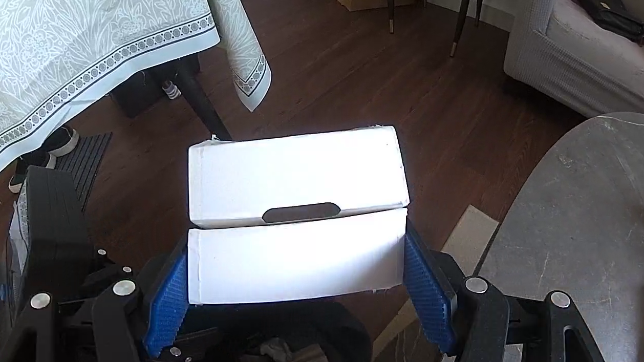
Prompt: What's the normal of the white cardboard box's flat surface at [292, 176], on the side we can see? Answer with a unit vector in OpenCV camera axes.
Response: x=0.09, y=-0.19, z=-0.98

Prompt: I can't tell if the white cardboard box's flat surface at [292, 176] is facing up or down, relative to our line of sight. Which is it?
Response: up

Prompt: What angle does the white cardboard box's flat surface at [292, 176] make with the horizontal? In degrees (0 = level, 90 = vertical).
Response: 27°

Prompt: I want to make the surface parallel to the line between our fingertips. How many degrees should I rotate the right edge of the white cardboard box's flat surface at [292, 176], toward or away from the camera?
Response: turn it 1° toward the camera

